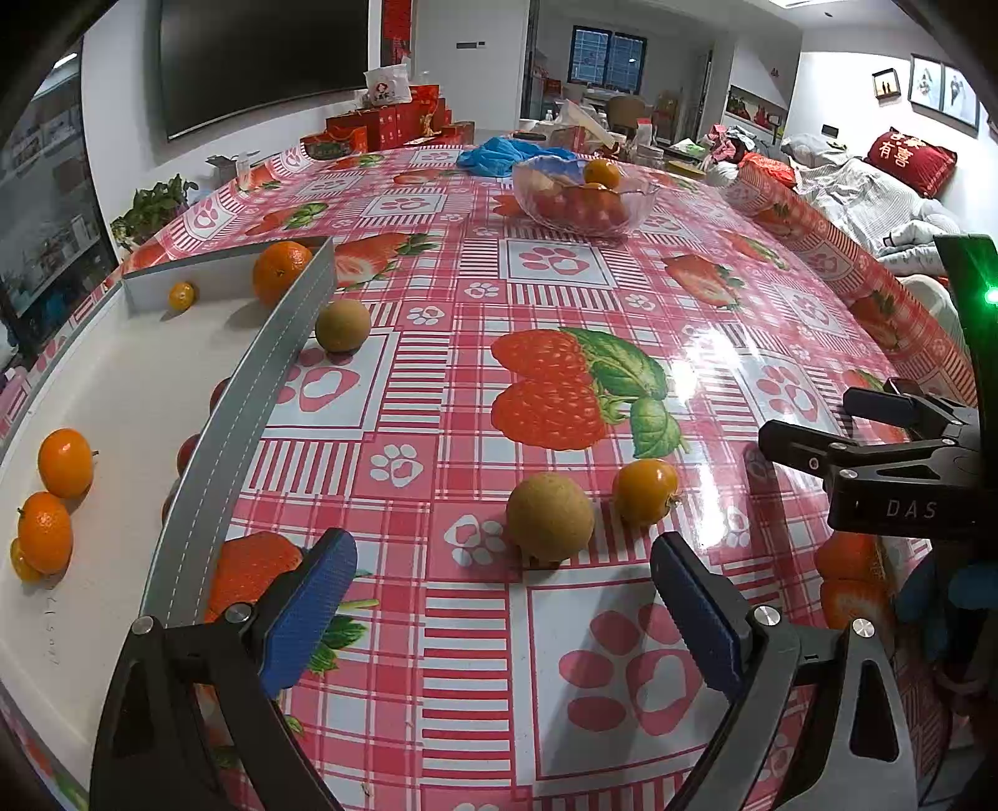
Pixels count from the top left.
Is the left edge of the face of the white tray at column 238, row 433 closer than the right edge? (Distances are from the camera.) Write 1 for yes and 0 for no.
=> 1
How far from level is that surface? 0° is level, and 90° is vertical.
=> 84 degrees.
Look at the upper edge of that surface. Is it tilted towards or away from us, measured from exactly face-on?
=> Towards.
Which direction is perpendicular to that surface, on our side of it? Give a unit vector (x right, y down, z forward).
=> (0.99, 0.09, 0.12)
